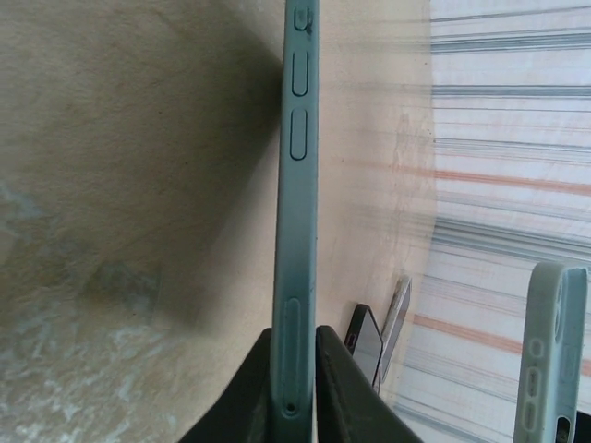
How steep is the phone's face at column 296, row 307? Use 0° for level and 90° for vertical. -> 64 deg
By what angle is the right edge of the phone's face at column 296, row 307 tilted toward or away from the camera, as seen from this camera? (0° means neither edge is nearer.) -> away by 5 deg
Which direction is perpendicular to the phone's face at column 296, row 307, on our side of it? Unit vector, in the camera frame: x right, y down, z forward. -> [0.08, -0.25, -0.97]
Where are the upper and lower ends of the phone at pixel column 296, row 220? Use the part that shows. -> column 303, row 0 and column 289, row 442
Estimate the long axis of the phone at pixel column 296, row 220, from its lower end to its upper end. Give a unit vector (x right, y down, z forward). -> [0.03, -0.97, 0.22]
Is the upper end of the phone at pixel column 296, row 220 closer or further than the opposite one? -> further
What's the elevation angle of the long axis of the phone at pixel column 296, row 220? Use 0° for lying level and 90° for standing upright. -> 14 deg
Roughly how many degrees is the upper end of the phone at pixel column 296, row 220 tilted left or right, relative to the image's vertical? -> right by 2 deg
